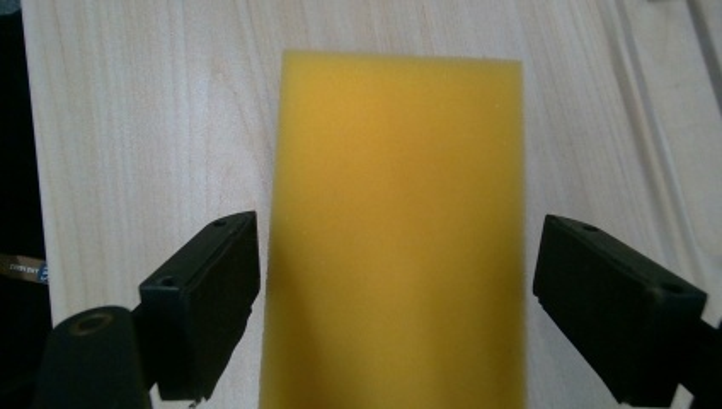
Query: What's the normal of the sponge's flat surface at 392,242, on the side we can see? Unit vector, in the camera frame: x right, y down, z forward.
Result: (0.01, -0.09, -1.00)
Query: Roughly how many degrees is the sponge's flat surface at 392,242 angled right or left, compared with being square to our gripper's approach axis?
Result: 0°
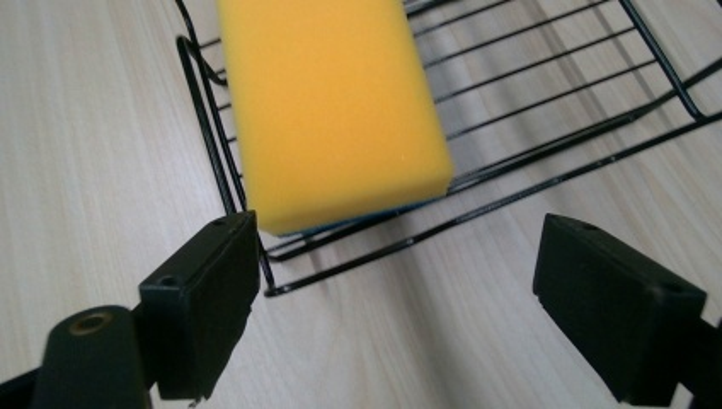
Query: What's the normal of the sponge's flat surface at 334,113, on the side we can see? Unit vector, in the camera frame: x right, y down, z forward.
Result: (-0.06, -0.23, -0.97)
